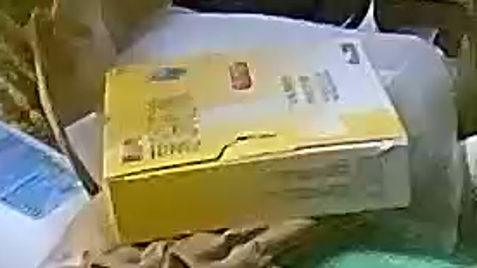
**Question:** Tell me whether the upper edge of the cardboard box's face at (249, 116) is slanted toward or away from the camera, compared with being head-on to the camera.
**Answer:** Away.

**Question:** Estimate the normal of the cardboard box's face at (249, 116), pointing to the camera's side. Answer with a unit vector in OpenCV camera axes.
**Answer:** [-0.12, -0.90, -0.42]

